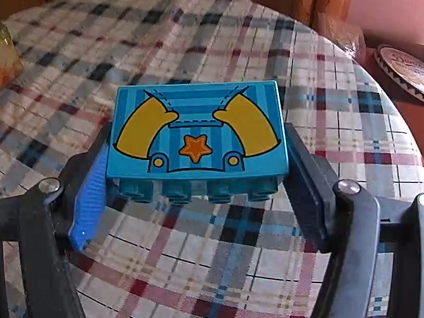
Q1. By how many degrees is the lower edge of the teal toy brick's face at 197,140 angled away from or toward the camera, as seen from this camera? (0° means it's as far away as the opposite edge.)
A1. 21° toward

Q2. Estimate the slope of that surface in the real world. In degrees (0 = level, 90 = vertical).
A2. 16°

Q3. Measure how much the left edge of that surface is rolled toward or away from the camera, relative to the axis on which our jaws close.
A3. 4° away

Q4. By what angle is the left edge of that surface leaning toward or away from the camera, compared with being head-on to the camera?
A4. 4° away

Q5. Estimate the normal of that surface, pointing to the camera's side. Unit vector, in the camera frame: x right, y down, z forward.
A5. (-0.02, -0.30, -0.95)

